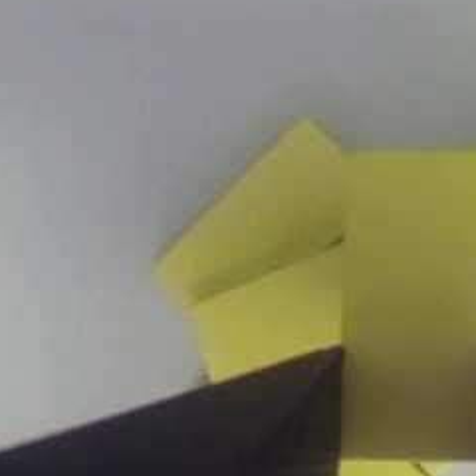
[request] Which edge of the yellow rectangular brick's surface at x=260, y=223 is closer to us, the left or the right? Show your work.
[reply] Normal (right, down, forward): (-0.26, -0.15, -0.95)
Result: Right.
